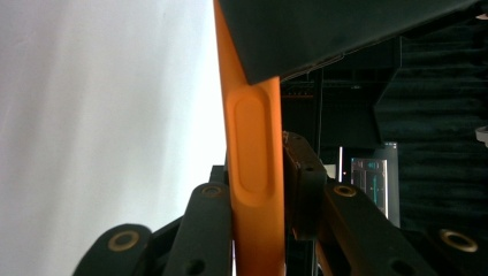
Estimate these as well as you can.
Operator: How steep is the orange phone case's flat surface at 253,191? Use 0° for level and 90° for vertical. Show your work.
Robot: Normal (right, down, forward): x=0.01, y=0.24, z=-0.97
Up: x=0.95, y=0.04, z=-0.30
Result: 72 degrees
